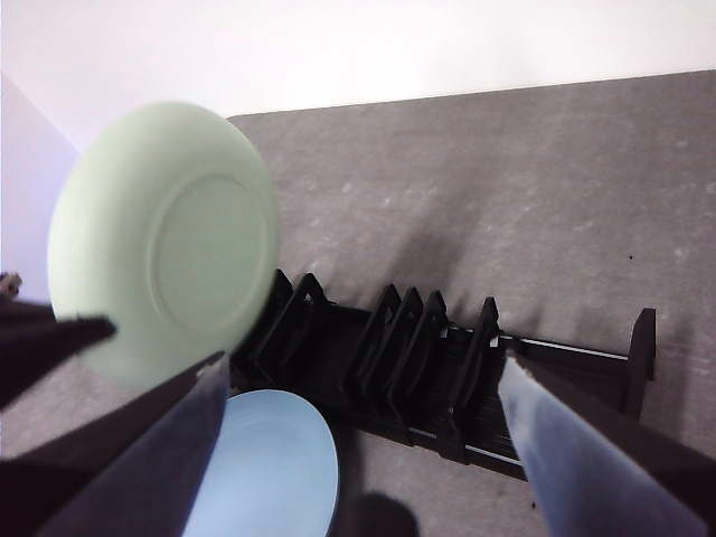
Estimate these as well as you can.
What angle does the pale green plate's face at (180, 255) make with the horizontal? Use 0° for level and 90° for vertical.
82 degrees.

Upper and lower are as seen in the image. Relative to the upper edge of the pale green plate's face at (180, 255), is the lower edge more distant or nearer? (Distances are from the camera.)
More distant.

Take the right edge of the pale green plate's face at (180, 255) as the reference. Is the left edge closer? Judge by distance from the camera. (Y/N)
Y

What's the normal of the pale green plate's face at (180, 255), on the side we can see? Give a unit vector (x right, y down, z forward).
(0.89, 0.16, -0.44)

